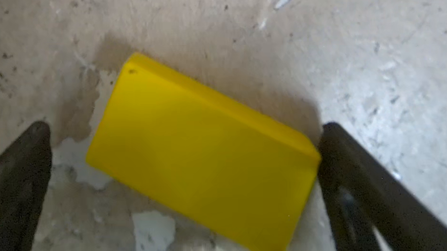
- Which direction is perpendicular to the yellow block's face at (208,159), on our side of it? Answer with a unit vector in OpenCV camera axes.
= (0.06, 0.39, -0.92)
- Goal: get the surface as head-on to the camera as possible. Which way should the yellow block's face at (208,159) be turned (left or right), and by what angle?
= turn it left by 1 degree
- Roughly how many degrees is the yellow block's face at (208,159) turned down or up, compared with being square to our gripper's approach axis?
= up by 29 degrees
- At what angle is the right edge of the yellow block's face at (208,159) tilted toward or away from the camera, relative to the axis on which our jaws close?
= toward by 3 degrees
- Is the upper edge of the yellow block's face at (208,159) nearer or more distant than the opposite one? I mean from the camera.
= nearer
